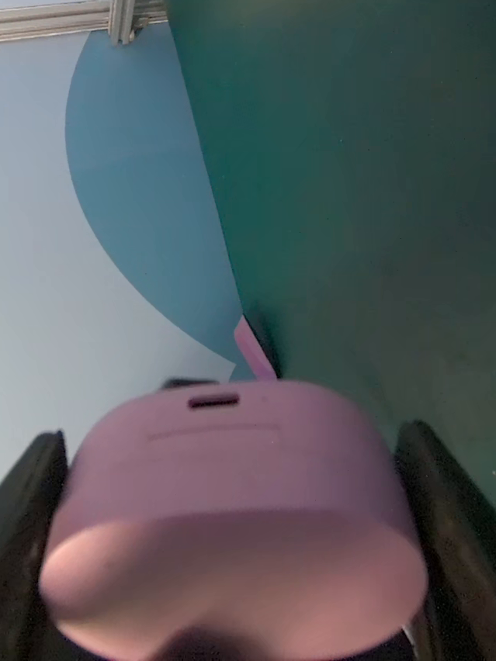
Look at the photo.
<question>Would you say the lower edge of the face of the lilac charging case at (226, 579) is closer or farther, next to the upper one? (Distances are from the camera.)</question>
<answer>Farther</answer>
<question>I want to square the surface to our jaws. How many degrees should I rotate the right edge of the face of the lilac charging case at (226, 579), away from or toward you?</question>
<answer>Turn it away from me by 1°</answer>
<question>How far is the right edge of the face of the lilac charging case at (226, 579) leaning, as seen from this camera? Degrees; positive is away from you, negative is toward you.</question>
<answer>2</answer>
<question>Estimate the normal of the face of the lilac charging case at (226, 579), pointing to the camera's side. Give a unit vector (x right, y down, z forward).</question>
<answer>[0.06, 0.68, -0.73]</answer>
